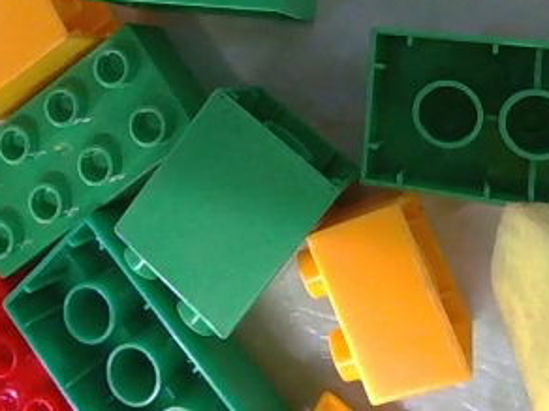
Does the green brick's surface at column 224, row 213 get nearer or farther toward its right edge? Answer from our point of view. nearer
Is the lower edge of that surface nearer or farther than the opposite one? farther
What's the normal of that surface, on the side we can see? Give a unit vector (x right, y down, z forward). (-0.25, 0.17, -0.95)
